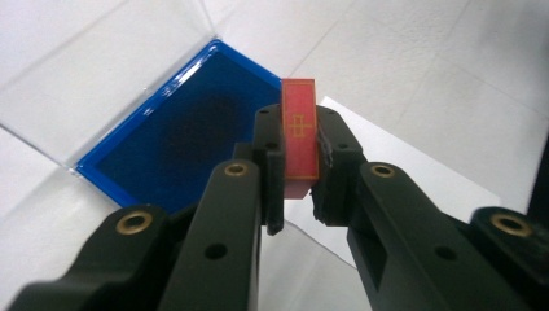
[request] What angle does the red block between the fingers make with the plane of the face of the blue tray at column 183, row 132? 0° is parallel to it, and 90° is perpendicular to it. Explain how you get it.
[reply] Ends: lower column 302, row 197; upper column 297, row 79
Axis, upper to lower (right, down, forward): (0.01, 0.96, -0.28)
Other normal: (0.10, -0.39, -0.91)
Result: 7°
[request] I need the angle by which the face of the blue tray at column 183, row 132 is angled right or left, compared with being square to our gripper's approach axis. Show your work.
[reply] Normal (right, down, forward): (0.10, -0.39, -0.91)
Fingers: (0.00, -0.30, 0.95)
Result: 7° right
